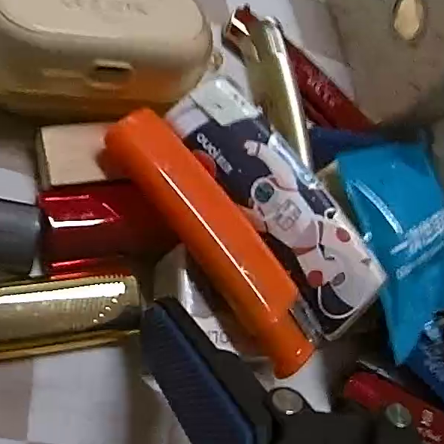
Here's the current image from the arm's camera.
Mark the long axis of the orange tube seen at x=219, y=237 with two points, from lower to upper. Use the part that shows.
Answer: x=302, y=366 and x=122, y=116
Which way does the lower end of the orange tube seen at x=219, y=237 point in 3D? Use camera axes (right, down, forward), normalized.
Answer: (0.63, 0.78, -0.02)
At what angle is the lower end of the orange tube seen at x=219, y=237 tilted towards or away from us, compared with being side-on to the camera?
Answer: 0 degrees.
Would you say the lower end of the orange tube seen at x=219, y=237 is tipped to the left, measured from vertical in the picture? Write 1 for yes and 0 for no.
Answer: 0
